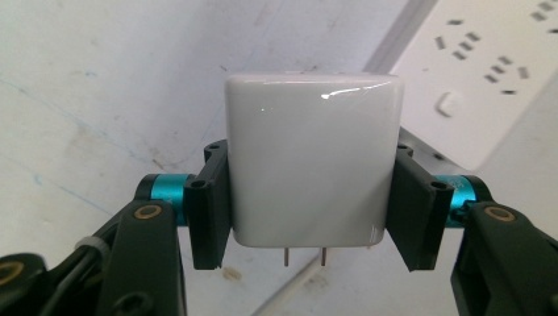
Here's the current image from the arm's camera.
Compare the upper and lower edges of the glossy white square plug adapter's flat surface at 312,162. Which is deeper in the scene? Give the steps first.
Normal (right, down, forward): [0.01, 0.28, -0.96]
Result: the lower edge
